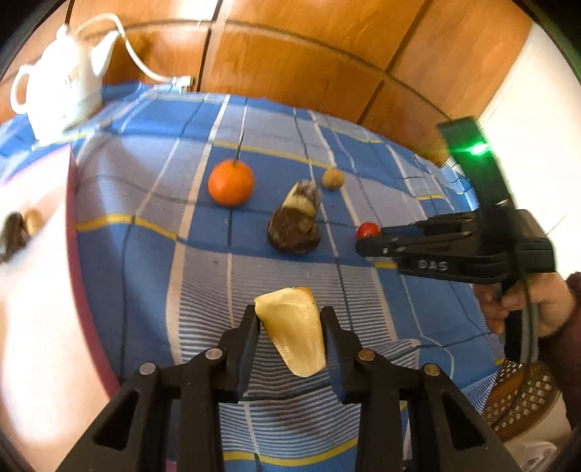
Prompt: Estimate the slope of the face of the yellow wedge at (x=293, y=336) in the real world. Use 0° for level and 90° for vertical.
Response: 49°

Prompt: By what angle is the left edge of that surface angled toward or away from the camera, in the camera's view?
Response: 13° away from the camera

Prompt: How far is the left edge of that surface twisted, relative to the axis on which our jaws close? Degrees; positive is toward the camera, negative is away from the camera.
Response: -14

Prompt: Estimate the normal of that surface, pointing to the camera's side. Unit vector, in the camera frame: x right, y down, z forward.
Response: x=-0.22, y=0.00, z=-0.98

